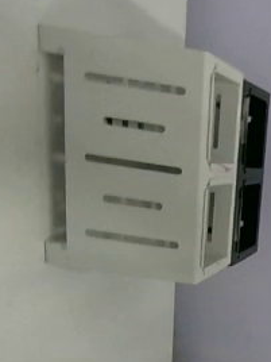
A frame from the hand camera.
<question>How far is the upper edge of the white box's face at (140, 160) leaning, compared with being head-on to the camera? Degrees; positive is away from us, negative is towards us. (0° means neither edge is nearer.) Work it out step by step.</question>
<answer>Normal (right, down, forward): x=-0.42, y=0.06, z=-0.91
Result: -1</answer>
